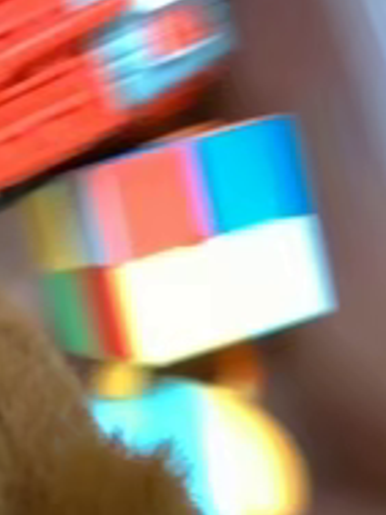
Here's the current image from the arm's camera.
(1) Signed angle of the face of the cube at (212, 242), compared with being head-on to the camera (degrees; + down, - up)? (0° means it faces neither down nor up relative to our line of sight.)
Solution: 1
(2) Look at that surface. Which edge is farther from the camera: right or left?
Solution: right
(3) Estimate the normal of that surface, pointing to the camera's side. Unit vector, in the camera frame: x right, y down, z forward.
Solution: (0.48, 0.04, -0.88)
